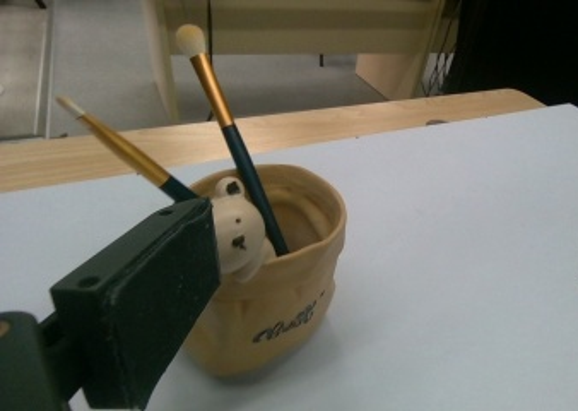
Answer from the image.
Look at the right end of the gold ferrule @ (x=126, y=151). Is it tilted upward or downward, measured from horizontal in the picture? down
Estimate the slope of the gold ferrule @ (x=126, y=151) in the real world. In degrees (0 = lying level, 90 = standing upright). 45°
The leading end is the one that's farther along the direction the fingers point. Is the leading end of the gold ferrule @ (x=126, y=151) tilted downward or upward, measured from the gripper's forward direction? down
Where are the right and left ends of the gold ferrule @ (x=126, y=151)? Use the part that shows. (x=164, y=182) and (x=82, y=116)
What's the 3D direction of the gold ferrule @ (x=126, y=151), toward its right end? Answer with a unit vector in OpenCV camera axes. (0.66, 0.65, 0.38)
